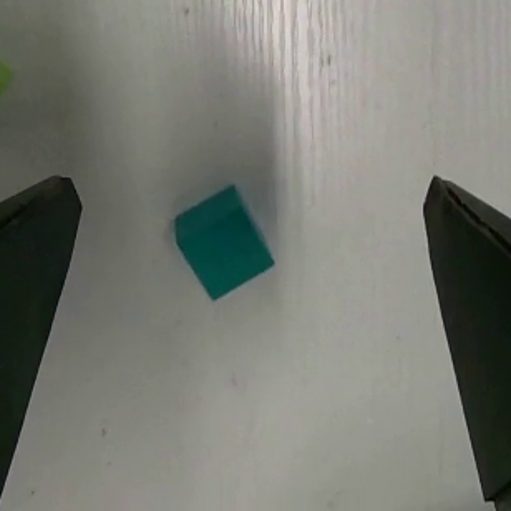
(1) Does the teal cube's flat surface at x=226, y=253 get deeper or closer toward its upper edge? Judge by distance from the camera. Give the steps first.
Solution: Normal (right, down, forward): (0.17, 0.35, -0.92)
Result: Closer
